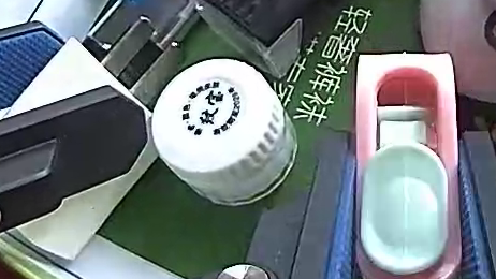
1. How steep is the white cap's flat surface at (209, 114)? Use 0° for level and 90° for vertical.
4 degrees
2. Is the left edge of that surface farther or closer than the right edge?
farther
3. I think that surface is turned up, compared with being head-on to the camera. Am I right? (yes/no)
yes
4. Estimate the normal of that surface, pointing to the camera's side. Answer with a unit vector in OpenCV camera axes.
x=-0.29, y=-0.38, z=-0.88
